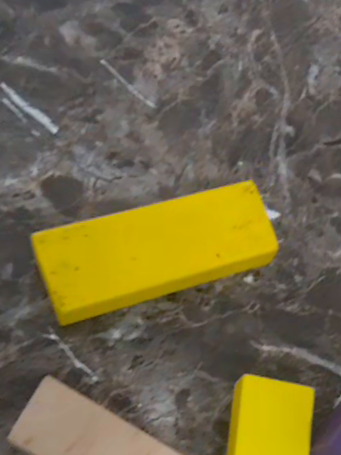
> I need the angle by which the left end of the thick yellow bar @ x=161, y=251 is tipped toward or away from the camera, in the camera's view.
Toward by 16 degrees.
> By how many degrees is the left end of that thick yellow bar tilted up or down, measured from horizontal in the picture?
Down by 18 degrees.
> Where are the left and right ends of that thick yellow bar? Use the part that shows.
x=46, y=288 and x=271, y=215
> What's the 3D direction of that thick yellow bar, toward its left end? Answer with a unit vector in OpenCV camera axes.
[-0.91, 0.28, -0.30]
